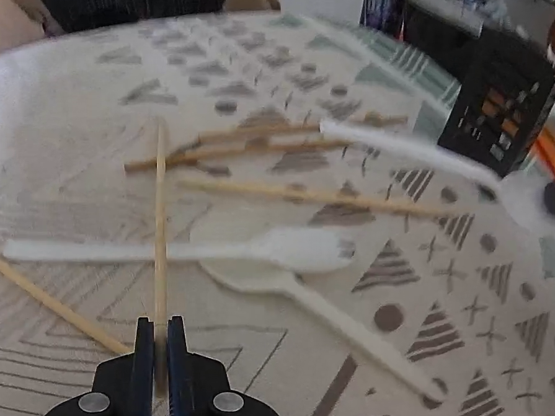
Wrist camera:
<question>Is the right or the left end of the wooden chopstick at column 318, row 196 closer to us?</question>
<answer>the left end</answer>
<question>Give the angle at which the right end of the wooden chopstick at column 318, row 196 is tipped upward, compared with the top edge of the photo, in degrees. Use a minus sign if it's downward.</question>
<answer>-7</answer>
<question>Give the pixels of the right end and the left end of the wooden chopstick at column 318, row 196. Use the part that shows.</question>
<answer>column 458, row 216 and column 175, row 182</answer>
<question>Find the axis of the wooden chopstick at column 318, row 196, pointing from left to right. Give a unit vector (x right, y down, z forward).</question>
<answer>x=0.97, y=0.09, z=0.21</answer>
